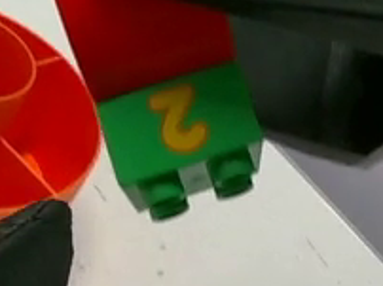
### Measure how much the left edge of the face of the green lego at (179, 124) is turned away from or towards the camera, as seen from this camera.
away from the camera by 4°

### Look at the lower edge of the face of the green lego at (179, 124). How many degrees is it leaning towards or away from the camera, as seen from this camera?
towards the camera by 10°

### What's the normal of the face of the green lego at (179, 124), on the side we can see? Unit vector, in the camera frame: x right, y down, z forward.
x=-0.06, y=-0.15, z=-0.99

